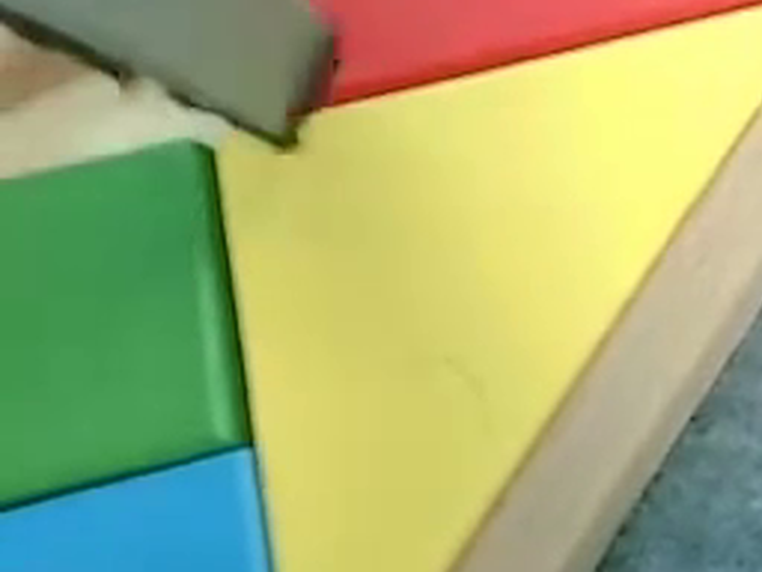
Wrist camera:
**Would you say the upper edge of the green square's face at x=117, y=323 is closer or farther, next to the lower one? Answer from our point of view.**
Farther.

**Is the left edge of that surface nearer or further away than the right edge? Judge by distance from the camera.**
Further away.

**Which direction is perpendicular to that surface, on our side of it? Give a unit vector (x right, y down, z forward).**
x=-0.42, y=-0.30, z=-0.86

